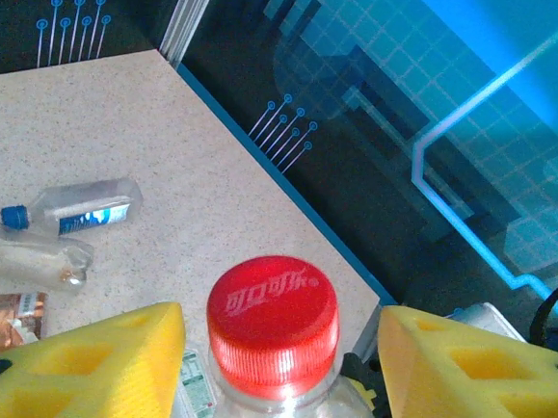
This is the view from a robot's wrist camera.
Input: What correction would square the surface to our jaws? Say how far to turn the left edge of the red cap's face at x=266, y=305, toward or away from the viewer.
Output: Turn it toward the viewer by 5 deg.
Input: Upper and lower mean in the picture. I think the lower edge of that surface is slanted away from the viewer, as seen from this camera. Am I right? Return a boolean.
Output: False
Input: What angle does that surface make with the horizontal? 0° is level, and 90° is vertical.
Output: 41 deg.
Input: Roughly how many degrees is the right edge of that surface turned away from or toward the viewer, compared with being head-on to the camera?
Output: Toward by 9 deg.
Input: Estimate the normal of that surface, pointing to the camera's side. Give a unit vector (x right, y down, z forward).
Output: (-0.10, -0.82, -0.57)
